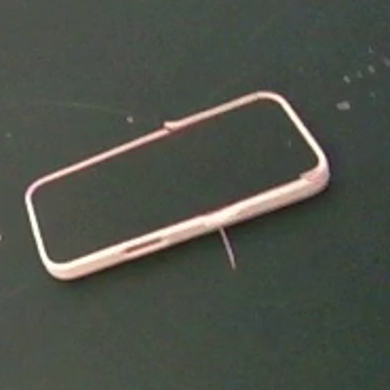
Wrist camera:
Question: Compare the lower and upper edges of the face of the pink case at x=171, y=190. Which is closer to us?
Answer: Lower.

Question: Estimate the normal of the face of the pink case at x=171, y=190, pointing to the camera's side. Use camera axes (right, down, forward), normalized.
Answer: [-0.20, -0.66, -0.72]

